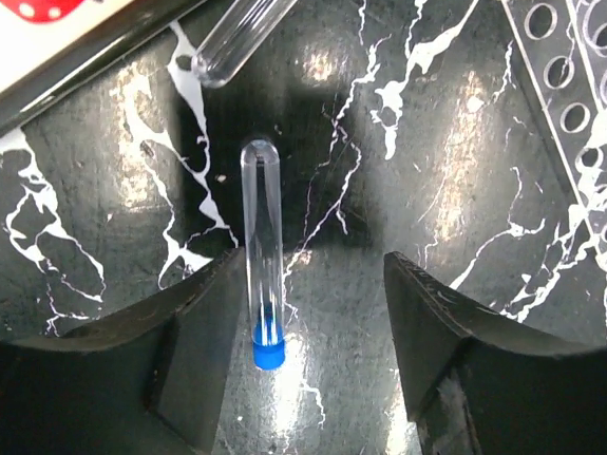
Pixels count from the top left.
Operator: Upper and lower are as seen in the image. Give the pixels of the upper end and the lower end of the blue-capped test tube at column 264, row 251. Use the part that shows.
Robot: column 258, row 139 and column 270, row 369
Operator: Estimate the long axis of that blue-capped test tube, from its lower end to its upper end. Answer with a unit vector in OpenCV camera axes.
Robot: x=-0.01, y=-0.91, z=-0.40
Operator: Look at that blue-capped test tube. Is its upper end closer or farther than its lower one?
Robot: Closer
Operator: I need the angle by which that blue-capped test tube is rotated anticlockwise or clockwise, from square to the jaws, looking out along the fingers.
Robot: Anticlockwise by 1°
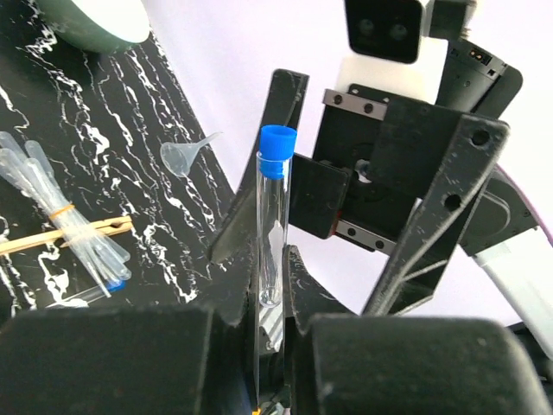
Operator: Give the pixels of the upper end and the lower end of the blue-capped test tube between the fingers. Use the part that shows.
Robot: column 276, row 125 and column 270, row 307
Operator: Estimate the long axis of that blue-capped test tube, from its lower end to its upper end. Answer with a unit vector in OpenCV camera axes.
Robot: x=0.03, y=-0.84, z=-0.54
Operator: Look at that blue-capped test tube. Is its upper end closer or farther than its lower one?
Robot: Closer
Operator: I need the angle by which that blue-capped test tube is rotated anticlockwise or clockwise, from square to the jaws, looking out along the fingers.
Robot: Clockwise by 1°
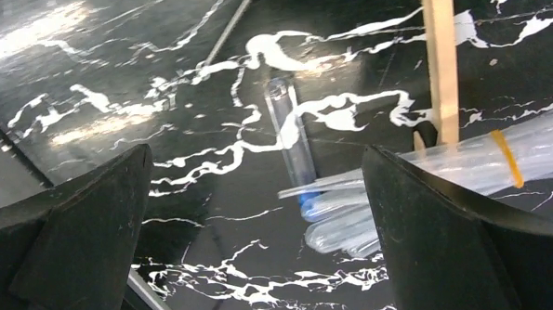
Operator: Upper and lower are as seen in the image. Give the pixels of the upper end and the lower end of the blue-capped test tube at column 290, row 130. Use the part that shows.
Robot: column 273, row 77 and column 307, row 184
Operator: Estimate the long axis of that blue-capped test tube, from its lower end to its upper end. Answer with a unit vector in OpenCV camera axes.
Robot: x=-0.26, y=-0.74, z=-0.62
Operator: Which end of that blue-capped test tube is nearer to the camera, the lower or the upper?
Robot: The upper end
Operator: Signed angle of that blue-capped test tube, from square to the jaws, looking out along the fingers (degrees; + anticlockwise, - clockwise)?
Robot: 17
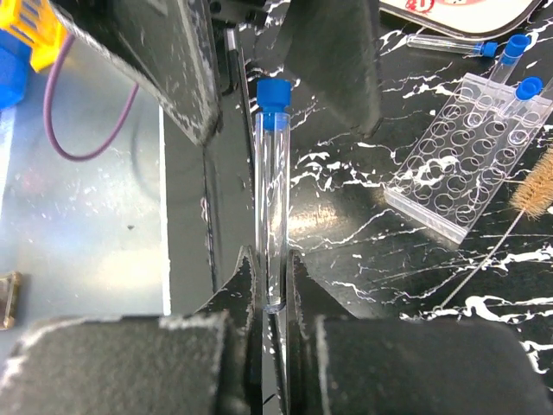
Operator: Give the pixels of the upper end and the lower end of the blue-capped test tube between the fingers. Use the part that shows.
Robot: column 271, row 79 and column 273, row 312
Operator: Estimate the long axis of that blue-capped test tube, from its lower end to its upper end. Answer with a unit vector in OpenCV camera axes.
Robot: x=-0.01, y=-1.00, z=-0.07
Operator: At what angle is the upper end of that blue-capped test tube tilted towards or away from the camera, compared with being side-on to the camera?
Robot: Towards the camera by 3°
